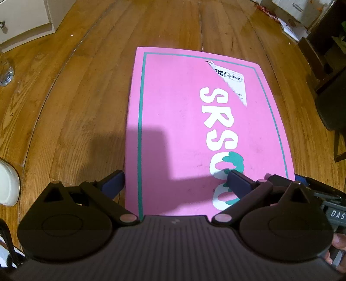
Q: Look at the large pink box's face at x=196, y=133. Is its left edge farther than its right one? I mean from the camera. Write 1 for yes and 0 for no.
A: 0
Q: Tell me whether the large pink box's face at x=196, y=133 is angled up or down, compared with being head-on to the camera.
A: Up.
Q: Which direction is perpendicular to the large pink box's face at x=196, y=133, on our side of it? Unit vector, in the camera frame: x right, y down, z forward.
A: x=0.20, y=-0.31, z=-0.93
